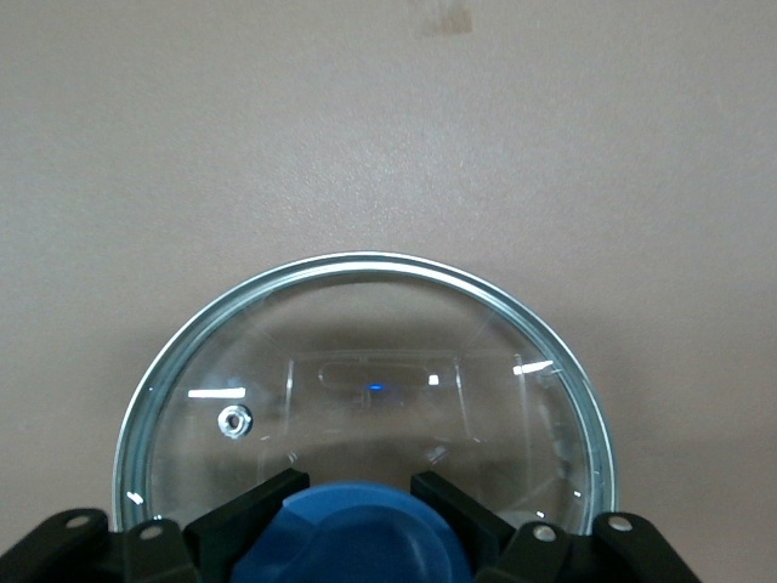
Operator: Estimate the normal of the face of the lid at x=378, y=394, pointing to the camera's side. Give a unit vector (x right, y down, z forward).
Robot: (0.00, 0.04, -1.00)
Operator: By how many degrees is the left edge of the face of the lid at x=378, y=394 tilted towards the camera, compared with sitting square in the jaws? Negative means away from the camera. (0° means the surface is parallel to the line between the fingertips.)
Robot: 1
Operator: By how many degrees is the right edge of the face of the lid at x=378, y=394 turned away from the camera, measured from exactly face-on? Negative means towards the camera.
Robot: -1
